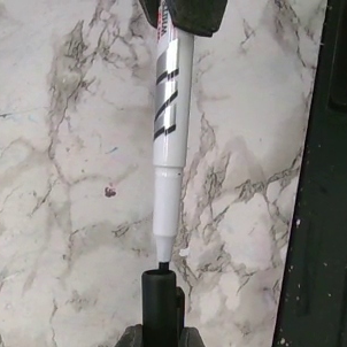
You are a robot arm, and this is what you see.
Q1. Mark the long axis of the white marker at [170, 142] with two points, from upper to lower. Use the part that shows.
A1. [178, 1] and [163, 263]

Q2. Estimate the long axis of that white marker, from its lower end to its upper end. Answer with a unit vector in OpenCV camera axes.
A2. (0.06, -0.99, -0.09)

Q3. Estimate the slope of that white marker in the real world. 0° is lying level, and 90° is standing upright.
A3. 33 degrees

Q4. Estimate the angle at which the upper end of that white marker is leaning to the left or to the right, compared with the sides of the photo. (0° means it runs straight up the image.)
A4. 3 degrees right

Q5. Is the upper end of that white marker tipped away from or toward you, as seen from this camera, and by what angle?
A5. 2 degrees toward

